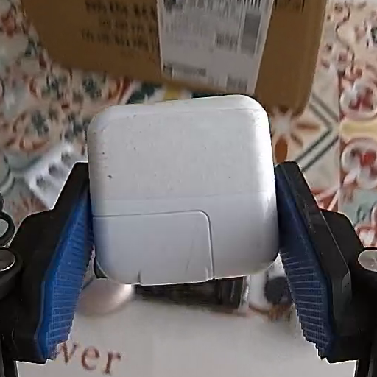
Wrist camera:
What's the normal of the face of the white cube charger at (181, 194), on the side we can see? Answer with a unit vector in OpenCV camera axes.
(-0.04, -0.07, -1.00)

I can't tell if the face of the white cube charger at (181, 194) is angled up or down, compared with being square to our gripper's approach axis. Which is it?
up

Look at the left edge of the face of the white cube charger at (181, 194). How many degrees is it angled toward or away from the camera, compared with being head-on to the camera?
away by 3 deg

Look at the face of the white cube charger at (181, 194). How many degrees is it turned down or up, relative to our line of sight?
up by 3 deg

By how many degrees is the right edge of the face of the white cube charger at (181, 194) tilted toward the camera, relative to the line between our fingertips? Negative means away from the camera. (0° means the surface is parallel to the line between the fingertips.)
3

